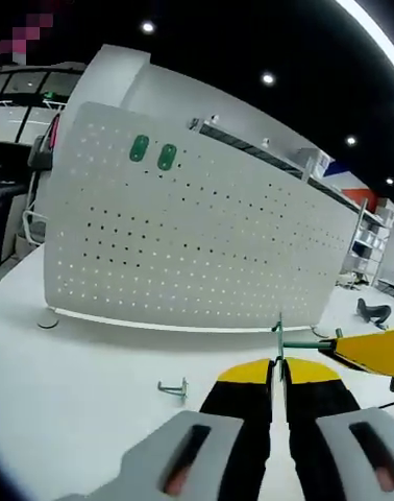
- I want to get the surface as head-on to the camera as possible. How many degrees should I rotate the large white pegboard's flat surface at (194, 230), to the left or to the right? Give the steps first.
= Normal (right, down, forward): x=0.24, y=0.28, z=-0.93
Result: Turn it left by 13°.
